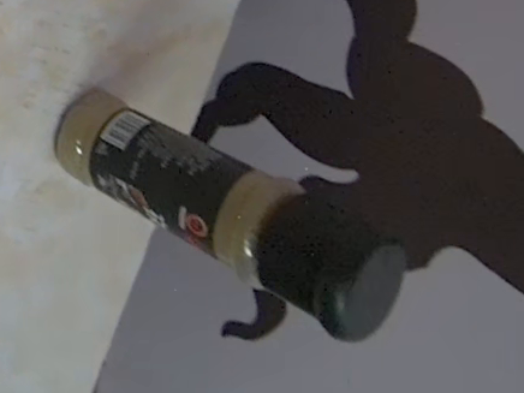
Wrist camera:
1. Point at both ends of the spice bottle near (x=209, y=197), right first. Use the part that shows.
(x=395, y=299) and (x=63, y=117)
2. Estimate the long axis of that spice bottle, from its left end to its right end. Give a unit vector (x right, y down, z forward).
[0.83, 0.40, -0.39]
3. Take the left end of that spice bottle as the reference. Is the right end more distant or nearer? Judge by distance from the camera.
nearer
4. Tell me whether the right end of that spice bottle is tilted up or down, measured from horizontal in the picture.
down
